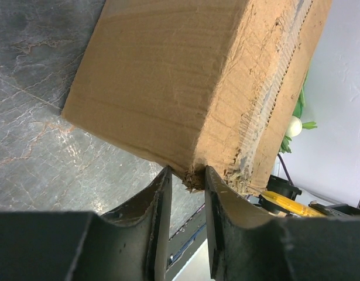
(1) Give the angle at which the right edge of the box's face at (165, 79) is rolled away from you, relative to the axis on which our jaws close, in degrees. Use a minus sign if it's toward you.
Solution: -34
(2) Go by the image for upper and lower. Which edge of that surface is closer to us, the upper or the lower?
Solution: Lower.
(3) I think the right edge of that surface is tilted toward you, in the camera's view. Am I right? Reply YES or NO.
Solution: YES
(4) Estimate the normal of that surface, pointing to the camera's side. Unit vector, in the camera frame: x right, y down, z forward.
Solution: [-0.59, -0.17, -0.79]
